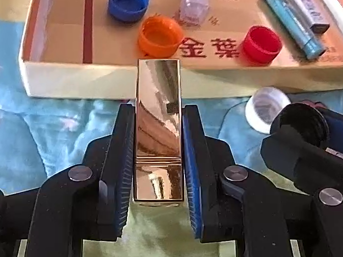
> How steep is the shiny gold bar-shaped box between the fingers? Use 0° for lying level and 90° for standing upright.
12°
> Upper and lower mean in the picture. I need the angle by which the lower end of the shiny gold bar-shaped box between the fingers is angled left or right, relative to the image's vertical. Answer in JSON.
{"direction": "left", "degrees": 1}
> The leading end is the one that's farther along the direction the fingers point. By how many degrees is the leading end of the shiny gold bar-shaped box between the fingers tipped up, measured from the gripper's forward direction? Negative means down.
41
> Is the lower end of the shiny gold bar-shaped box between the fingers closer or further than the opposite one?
closer
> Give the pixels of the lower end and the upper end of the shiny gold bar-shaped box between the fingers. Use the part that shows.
column 157, row 204 and column 160, row 59
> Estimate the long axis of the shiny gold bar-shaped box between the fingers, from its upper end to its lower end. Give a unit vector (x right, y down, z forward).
(-0.01, 0.96, -0.28)
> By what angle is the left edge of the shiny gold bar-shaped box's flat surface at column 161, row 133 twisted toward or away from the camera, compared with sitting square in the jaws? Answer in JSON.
{"direction": "toward", "degrees": 6}
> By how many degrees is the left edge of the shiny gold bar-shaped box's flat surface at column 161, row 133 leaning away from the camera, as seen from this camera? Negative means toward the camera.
-7
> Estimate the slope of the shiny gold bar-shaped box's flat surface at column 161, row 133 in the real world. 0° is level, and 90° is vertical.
13°
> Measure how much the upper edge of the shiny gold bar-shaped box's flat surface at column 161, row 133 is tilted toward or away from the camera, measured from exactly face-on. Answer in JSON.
{"direction": "away", "degrees": 15}
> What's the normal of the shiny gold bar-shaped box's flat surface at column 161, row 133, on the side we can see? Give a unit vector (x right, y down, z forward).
(0.15, -0.27, -0.95)
